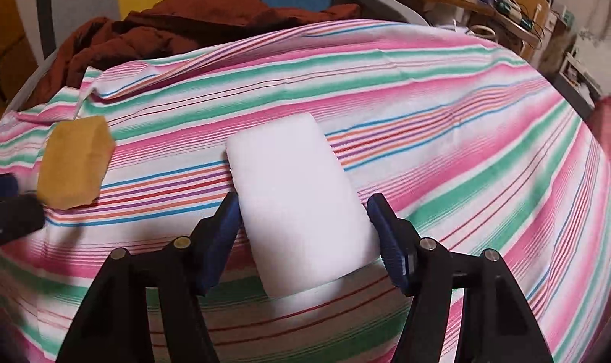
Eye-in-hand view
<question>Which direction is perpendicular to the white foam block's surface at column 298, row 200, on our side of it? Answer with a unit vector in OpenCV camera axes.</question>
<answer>(-0.05, -0.50, -0.87)</answer>
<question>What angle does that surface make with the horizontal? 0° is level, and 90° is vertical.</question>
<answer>4 deg</answer>
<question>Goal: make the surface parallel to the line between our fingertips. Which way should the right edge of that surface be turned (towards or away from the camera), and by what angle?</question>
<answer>Turn it 3 deg away from the camera</answer>
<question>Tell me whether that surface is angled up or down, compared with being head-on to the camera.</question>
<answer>Up</answer>
